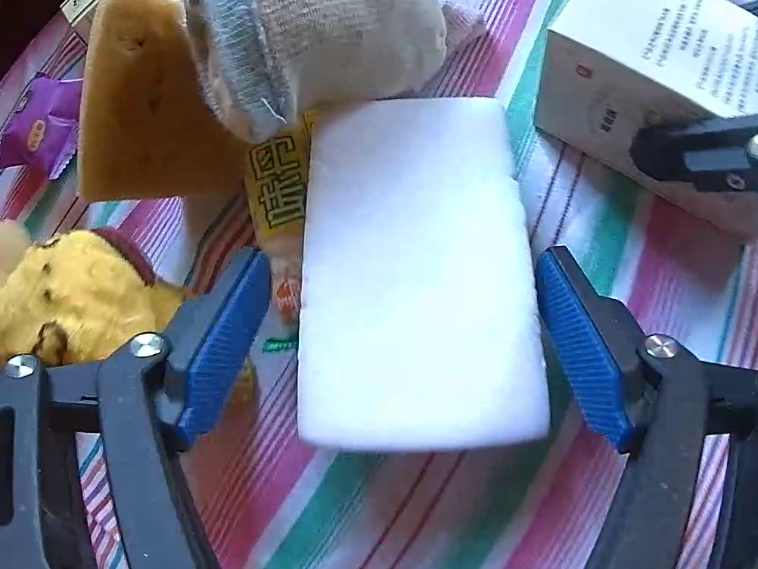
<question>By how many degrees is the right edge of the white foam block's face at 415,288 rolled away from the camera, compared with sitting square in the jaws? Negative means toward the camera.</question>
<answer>-4</answer>
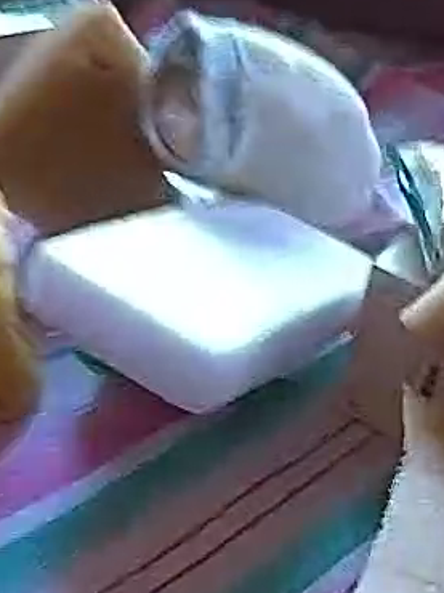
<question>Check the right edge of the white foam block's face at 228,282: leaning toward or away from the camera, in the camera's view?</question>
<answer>Away.</answer>
